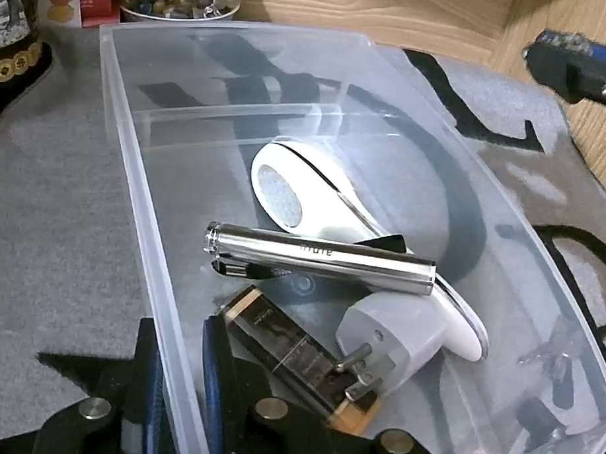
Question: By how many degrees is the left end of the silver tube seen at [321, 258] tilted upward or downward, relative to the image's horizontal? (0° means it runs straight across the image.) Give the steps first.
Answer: Ends: left [205, 237]; right [435, 278]
Result: 10 degrees up

